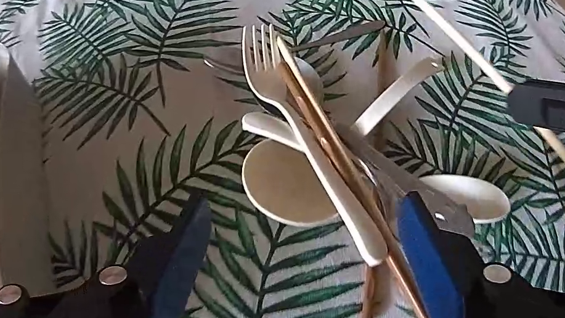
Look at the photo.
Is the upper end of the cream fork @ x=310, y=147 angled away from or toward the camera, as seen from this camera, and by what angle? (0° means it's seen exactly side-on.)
29 degrees away.

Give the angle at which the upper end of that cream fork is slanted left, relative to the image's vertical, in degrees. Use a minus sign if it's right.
33

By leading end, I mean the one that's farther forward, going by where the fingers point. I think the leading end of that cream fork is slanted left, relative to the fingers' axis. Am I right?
Yes.

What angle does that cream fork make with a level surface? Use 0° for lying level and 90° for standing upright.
1 degree.

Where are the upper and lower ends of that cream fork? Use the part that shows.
x=236, y=32 and x=385, y=260

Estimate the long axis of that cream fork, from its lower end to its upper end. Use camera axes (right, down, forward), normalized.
[-0.46, -0.77, 0.44]

